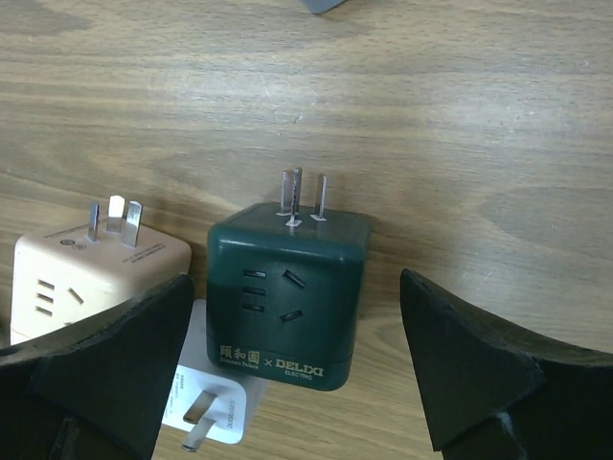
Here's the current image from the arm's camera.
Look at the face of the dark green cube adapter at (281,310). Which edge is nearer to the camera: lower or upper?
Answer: the upper edge
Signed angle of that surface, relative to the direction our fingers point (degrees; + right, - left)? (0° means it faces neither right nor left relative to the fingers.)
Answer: -13
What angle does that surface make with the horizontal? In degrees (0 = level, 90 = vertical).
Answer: 1 degree
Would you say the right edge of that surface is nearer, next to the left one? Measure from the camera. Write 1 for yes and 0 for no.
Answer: 1
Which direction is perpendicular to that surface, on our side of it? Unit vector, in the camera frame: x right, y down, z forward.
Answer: [-0.19, 0.21, -0.96]
